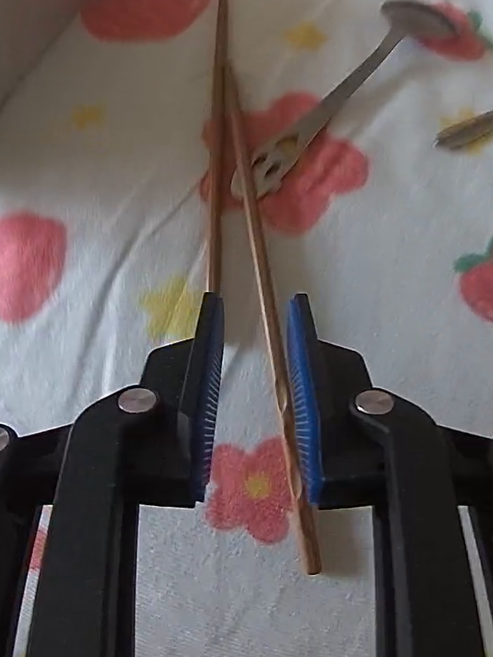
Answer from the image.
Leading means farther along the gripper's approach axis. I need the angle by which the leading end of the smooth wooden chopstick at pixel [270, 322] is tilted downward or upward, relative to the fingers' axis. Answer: Up by 43°.
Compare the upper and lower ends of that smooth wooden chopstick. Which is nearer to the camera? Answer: Lower.
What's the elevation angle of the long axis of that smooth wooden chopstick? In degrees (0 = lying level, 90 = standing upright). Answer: 1°.
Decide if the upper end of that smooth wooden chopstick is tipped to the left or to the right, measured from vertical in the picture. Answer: Left.
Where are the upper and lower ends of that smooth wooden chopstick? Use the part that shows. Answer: [227, 64] and [313, 574]
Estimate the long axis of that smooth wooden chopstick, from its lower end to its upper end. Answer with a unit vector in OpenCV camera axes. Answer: (-0.14, -0.95, 0.27)
